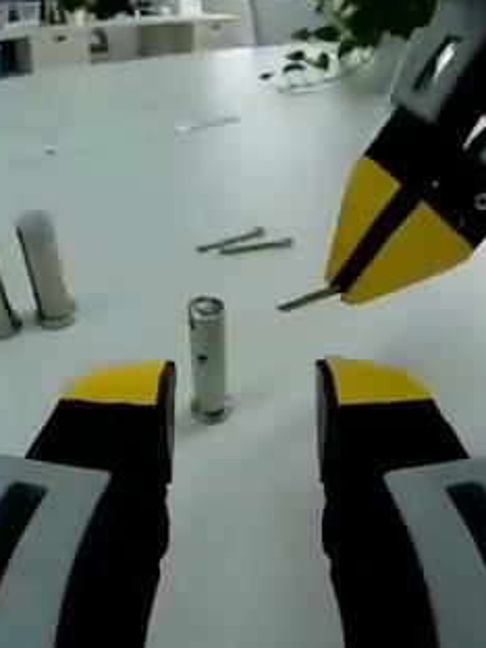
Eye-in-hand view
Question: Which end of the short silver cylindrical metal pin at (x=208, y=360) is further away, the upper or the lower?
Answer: The lower end

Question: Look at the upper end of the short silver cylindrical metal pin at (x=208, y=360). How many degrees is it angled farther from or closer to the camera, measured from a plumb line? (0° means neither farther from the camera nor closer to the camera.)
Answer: 1° farther from the camera

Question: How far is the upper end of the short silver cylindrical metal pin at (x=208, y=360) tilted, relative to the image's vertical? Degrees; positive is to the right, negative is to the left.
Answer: -2

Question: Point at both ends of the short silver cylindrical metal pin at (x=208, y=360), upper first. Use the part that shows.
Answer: (x=206, y=297) and (x=210, y=422)

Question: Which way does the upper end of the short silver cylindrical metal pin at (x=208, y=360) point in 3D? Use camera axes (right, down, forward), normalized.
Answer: (0.03, -0.75, -0.66)

